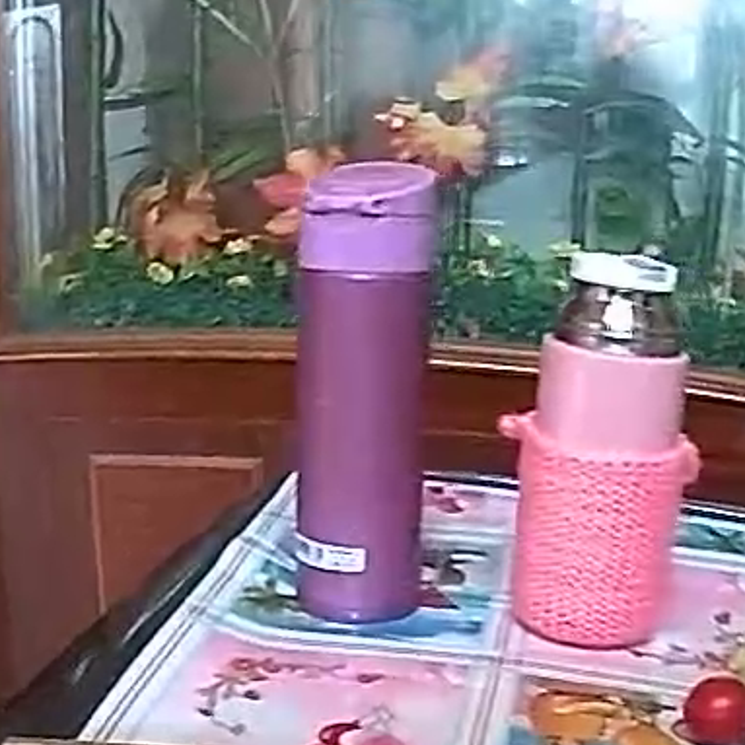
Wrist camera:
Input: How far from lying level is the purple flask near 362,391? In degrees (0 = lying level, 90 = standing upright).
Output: 89 degrees.
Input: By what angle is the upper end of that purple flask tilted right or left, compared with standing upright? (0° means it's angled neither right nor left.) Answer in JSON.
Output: {"direction": "right", "degrees": 1}
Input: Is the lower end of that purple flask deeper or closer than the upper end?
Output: Deeper.
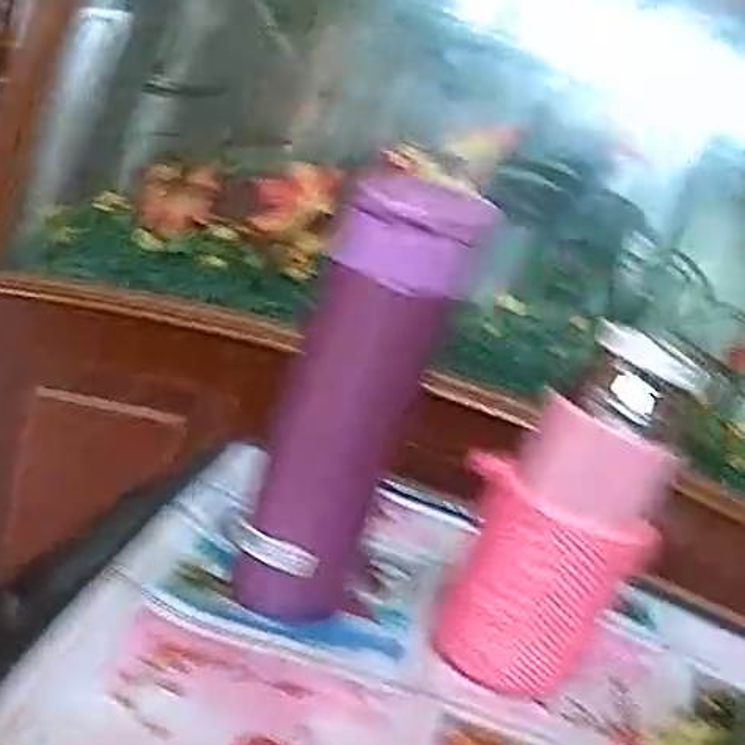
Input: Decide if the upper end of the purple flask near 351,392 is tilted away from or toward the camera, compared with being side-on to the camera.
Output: Toward.
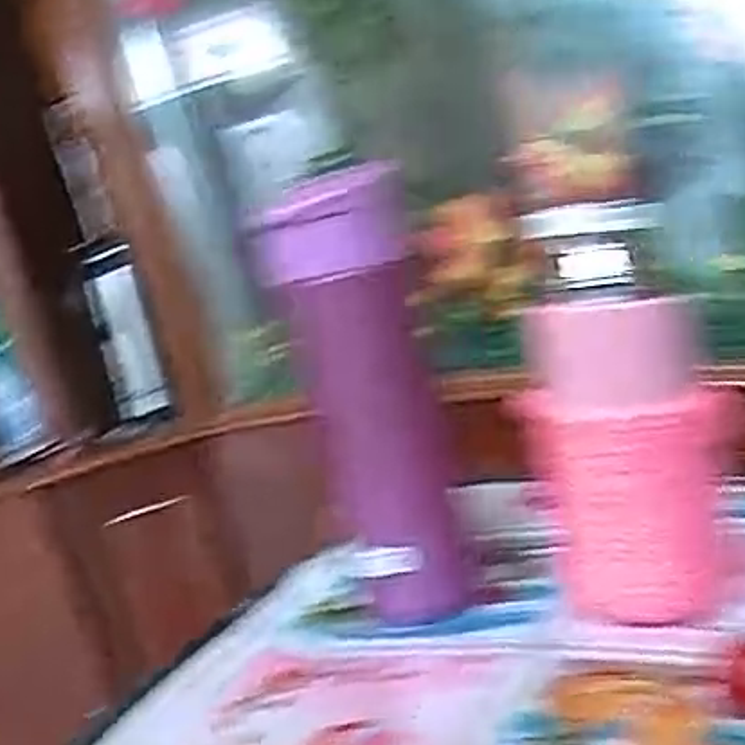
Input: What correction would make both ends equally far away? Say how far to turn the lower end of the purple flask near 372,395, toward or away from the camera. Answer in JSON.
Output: {"turn": "toward", "degrees": 7}
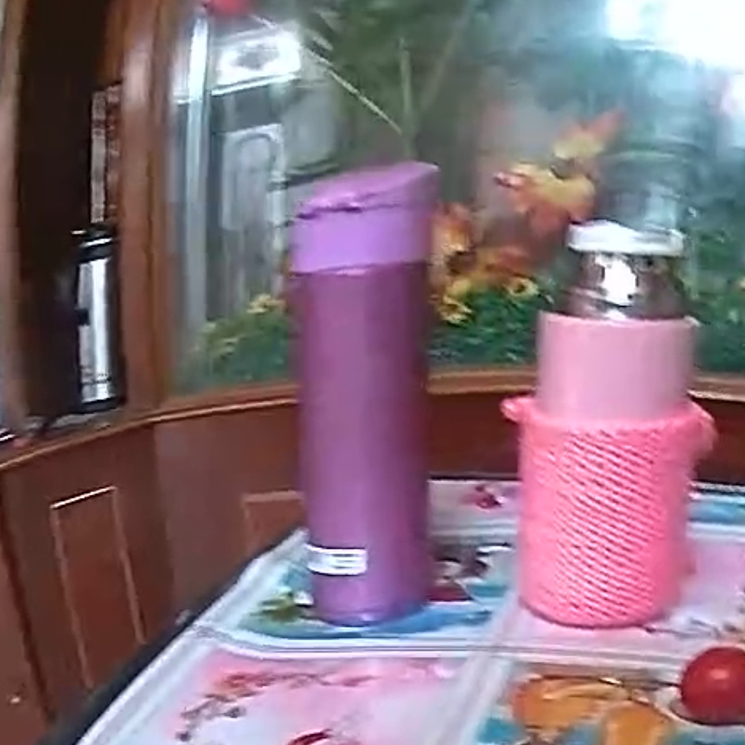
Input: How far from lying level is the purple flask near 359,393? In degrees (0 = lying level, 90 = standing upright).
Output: 88 degrees.
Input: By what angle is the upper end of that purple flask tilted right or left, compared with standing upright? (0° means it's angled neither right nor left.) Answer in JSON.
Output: {"direction": "left", "degrees": 1}
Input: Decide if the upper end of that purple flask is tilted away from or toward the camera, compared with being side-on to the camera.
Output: Toward.
